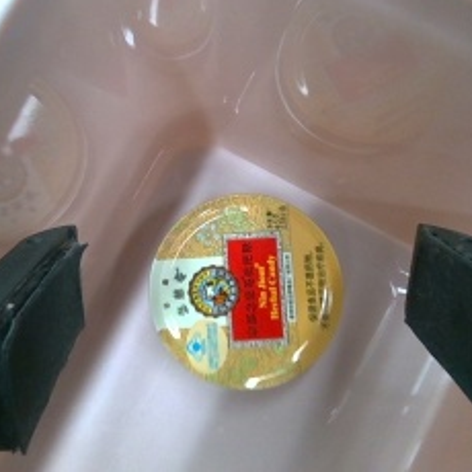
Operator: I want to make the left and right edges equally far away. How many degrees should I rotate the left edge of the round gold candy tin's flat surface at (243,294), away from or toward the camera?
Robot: Turn it away from the camera by 6°
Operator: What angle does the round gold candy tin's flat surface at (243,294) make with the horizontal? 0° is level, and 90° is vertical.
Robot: 2°
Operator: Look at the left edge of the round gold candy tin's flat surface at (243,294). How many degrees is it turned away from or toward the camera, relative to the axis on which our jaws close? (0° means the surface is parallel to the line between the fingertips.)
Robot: Toward by 1°
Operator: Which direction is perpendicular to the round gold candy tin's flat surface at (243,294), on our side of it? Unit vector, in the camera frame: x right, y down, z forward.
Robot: x=0.10, y=-0.10, z=-0.99
